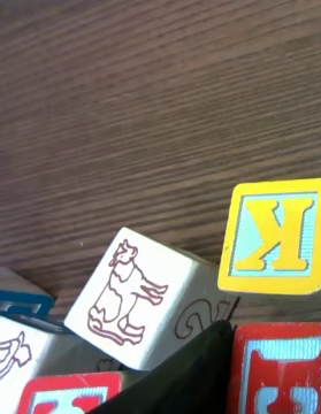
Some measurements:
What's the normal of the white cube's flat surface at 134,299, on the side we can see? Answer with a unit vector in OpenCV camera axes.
[-0.60, -0.36, -0.71]
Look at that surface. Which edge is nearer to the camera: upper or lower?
lower
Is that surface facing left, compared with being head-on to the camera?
yes
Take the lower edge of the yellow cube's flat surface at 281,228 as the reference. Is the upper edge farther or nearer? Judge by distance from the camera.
farther
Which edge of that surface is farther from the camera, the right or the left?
left
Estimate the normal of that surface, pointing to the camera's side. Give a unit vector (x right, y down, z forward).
[-0.63, -0.36, -0.69]
